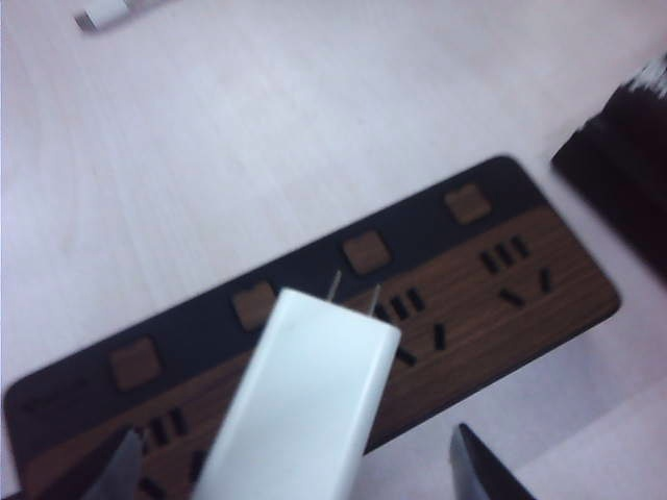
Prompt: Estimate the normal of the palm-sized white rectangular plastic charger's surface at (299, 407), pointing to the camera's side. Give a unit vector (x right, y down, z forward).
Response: [-0.05, -0.42, -0.91]

